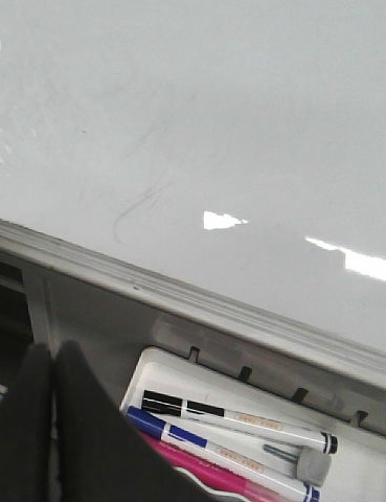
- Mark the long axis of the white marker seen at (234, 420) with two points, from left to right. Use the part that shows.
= (143, 399) and (337, 445)
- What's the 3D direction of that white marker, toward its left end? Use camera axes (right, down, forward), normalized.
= [-0.99, -0.15, 0.02]
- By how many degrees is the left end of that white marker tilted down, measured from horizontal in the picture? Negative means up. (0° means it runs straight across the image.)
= -13
